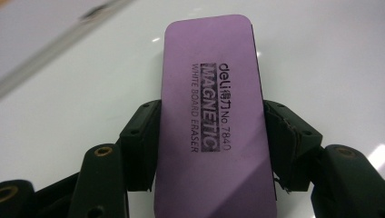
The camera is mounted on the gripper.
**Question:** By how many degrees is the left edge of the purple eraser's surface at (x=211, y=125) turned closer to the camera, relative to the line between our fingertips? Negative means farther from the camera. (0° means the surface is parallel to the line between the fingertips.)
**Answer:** -8

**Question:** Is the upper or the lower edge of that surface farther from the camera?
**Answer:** the upper edge

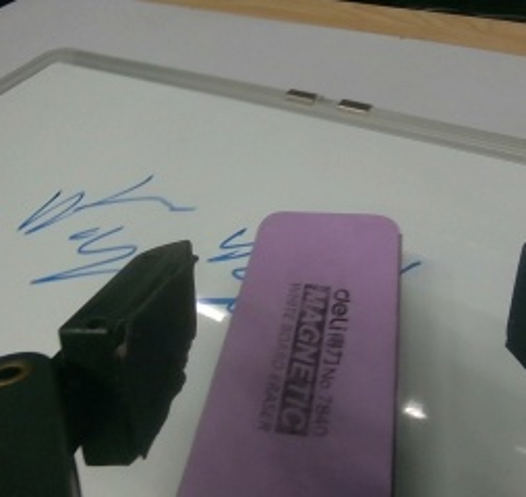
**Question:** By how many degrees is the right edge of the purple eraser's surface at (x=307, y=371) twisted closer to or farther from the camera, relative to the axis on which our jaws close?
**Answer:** closer to the camera by 6 deg

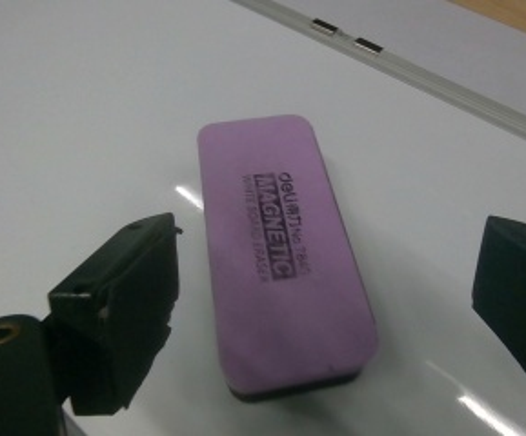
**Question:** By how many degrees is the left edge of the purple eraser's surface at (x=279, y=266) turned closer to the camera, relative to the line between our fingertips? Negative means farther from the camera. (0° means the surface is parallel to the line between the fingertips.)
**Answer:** 1

